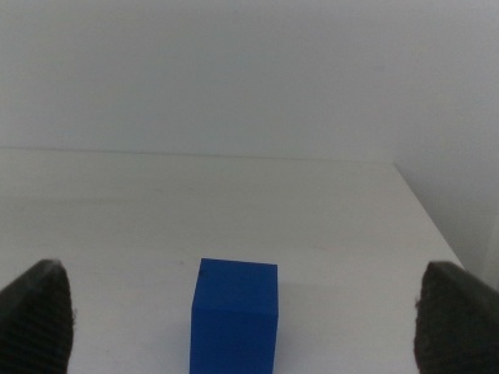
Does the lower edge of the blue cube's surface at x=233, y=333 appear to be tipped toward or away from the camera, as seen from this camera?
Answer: Away from the camera
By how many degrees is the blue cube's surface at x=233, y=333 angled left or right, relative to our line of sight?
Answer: 5 degrees left
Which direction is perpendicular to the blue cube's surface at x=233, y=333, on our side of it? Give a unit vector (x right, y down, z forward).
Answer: [-0.04, 0.45, -0.89]
